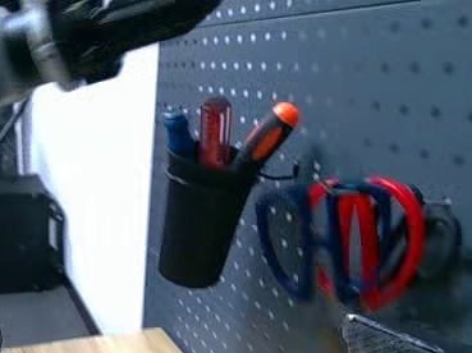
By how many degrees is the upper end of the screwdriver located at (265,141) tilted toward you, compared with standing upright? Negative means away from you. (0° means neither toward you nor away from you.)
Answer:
3
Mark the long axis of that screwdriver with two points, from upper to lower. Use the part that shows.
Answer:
(294,106) and (237,174)
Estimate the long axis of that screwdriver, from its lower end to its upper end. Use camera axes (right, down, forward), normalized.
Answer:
[0.64, -0.75, -0.19]
